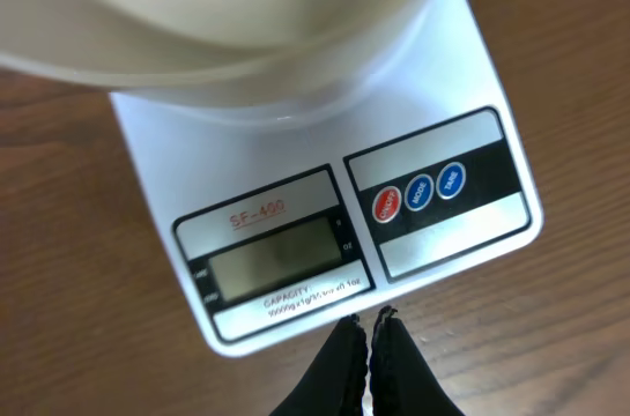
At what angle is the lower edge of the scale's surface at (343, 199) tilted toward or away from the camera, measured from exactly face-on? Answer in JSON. {"direction": "away", "degrees": 1}
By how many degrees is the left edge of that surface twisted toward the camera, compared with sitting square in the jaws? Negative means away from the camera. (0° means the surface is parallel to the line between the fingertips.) 5
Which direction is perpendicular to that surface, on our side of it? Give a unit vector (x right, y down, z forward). [-0.07, 0.04, -1.00]
